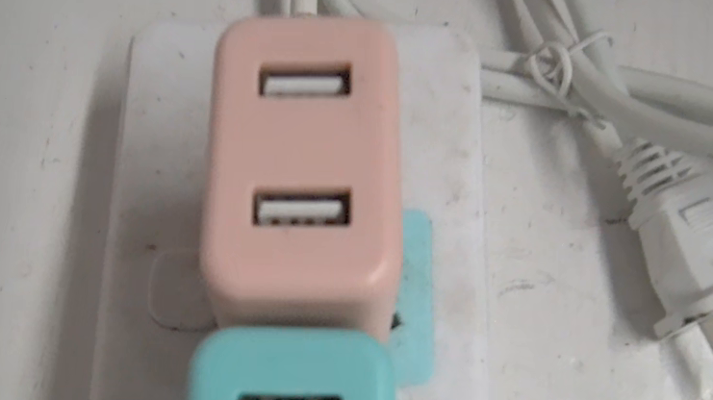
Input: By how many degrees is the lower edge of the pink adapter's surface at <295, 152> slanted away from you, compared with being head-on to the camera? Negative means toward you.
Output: -34
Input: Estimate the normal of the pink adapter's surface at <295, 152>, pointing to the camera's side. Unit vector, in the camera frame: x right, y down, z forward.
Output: x=0.04, y=-0.50, z=-0.87
